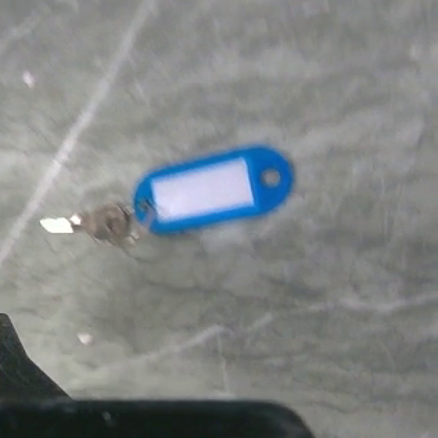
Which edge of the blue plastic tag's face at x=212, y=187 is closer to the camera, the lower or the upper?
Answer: Lower
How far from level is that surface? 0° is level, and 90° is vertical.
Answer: 4°
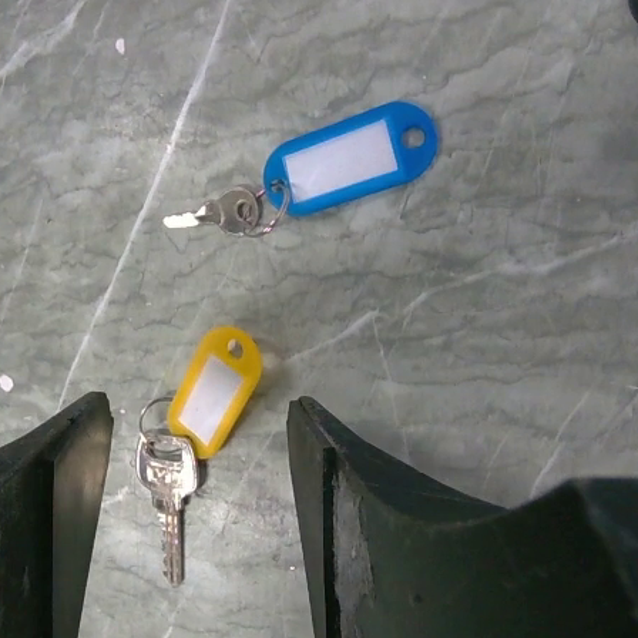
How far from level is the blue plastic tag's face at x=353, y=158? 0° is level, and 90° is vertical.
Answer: 4°
